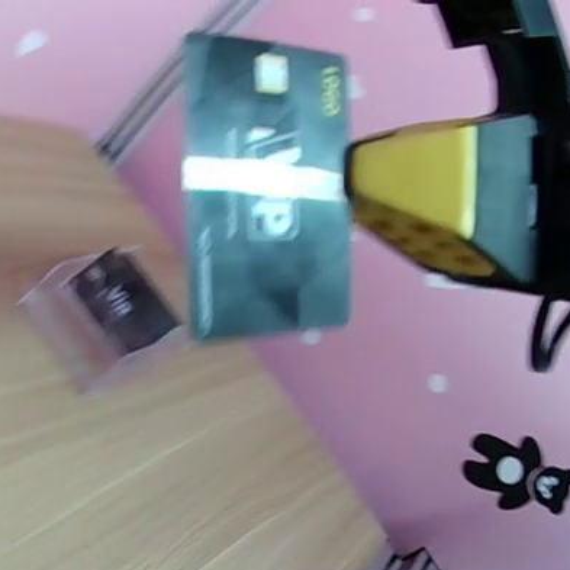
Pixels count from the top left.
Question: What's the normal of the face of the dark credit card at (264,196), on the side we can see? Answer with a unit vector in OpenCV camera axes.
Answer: x=0.46, y=0.06, z=-0.88

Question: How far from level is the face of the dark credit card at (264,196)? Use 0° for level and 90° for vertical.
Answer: 56°

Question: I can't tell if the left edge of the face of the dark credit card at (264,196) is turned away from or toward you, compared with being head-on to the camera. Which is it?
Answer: toward

